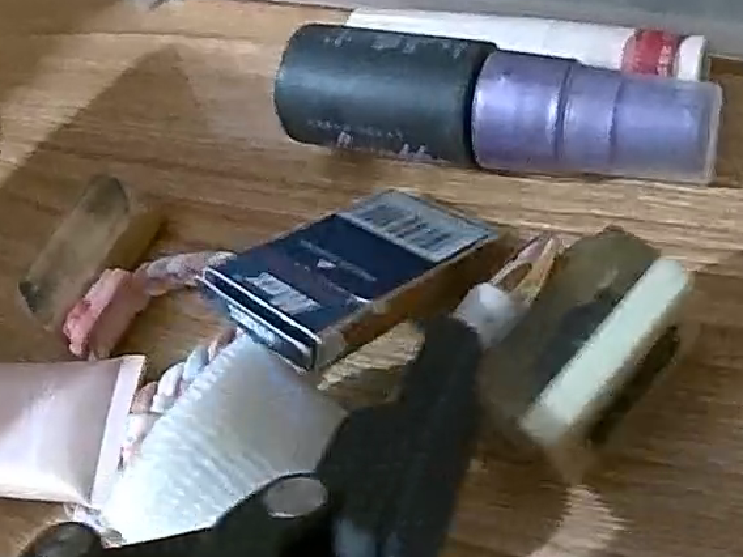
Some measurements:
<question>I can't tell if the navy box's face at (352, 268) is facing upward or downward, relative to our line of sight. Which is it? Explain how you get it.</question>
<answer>Normal (right, down, forward): [-0.03, -0.84, -0.54]
Result: Upward</answer>
